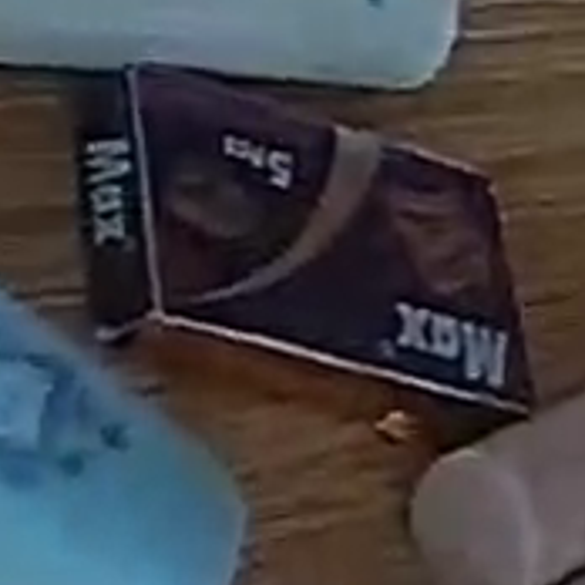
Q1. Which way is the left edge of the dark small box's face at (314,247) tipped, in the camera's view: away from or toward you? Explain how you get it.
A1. Normal (right, down, forward): (0.60, -0.47, -0.64)
Result: Toward me.

